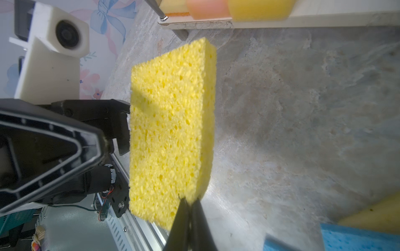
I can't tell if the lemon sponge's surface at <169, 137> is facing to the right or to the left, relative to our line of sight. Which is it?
Left.
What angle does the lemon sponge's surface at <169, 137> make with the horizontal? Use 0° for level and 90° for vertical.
12 deg.
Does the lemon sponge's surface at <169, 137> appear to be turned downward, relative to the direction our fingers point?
No.
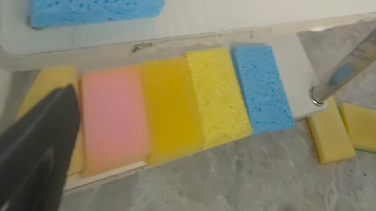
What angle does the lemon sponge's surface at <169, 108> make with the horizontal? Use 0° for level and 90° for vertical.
2 deg.
